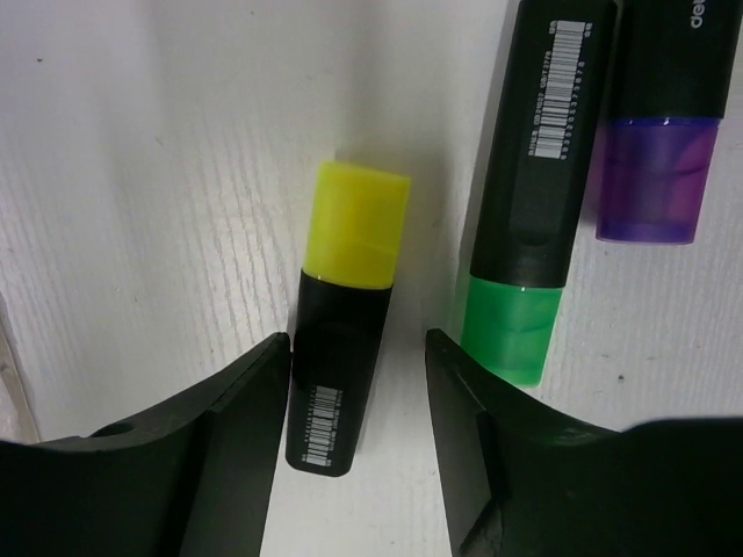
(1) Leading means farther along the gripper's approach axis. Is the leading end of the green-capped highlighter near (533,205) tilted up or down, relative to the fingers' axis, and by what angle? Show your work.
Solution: Ends: upper (570,0); lower (500,381)
Axis, lower to upper (right, down, forward): x=0.09, y=-0.96, z=-0.27
Fingers: x=0.00, y=-0.76, z=0.65
Result: Up by 56 deg
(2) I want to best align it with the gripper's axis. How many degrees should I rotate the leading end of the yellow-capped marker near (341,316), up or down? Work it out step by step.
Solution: Ends: upper (362,166); lower (319,474)
Axis, lower to upper (right, down, forward): x=0.15, y=-0.93, z=-0.33
Fingers: x=0.00, y=-0.76, z=0.65
Result: Turn it down by 60 deg
